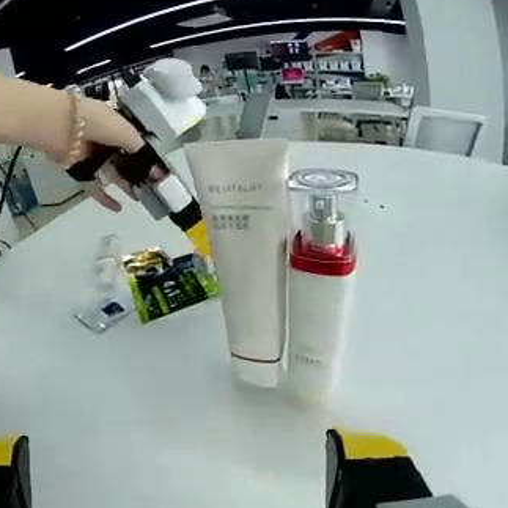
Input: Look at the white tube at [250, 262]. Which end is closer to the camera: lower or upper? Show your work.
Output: Ends: upper [236, 138]; lower [257, 387]
Axis, lower to upper (right, down, forward): x=-0.07, y=-0.90, z=-0.43
Result: the upper end
